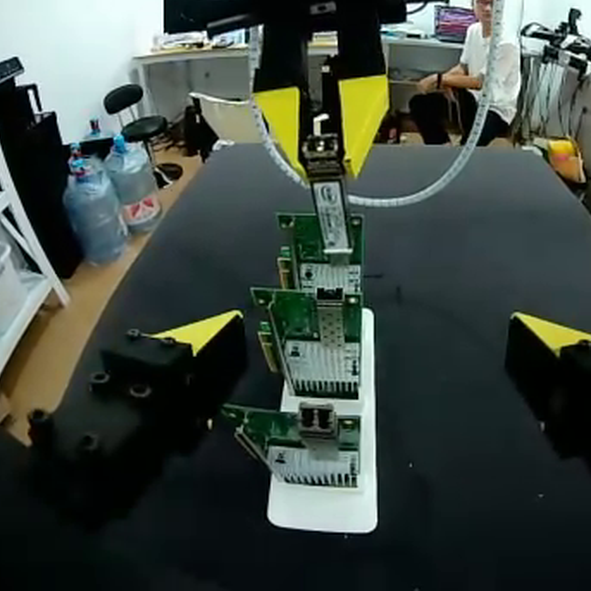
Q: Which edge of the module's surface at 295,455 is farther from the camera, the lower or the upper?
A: The lower edge
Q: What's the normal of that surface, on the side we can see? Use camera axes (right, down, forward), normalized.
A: [-0.10, 0.67, -0.73]
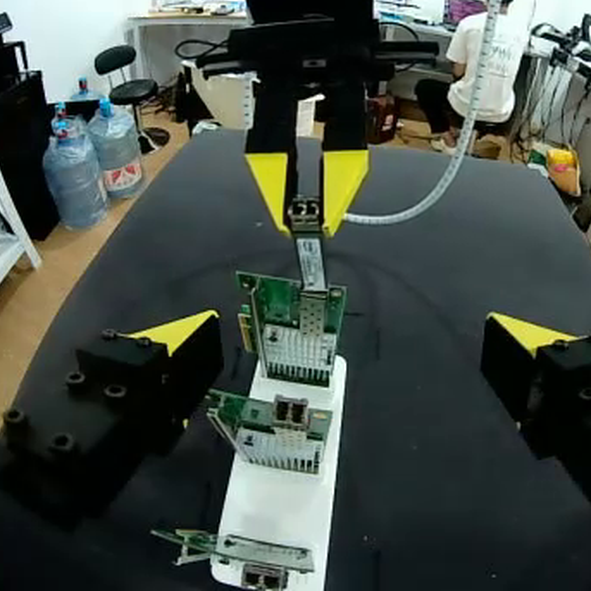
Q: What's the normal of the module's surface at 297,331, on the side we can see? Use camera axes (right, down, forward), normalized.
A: [-0.21, 0.74, -0.64]
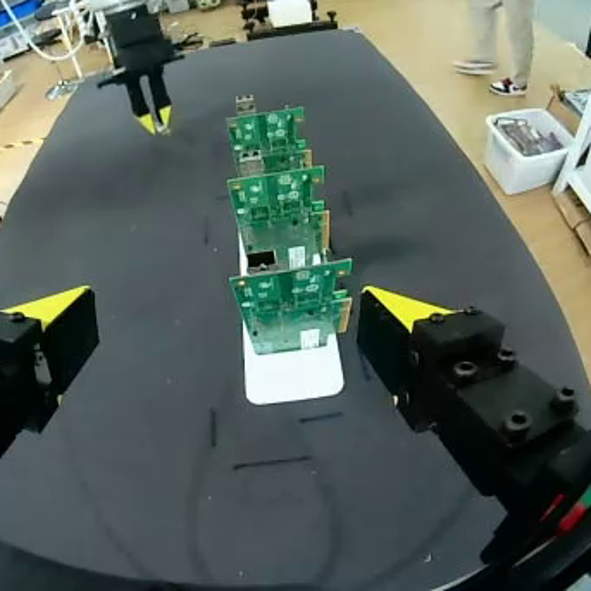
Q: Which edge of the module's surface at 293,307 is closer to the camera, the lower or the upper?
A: The upper edge
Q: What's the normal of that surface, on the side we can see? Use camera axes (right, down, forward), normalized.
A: [0.14, 0.86, -0.49]
